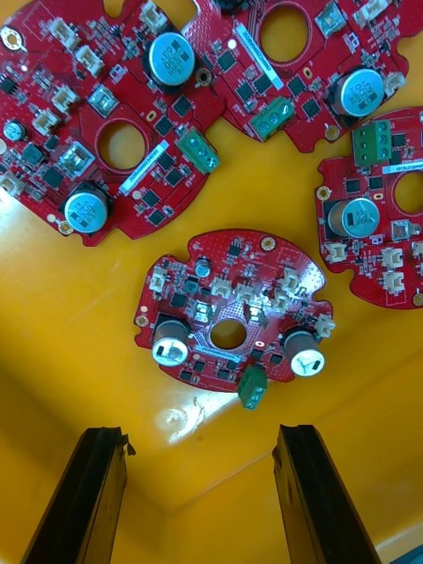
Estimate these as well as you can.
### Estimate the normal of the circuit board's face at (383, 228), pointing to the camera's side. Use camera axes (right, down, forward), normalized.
[0.03, 0.16, -0.99]

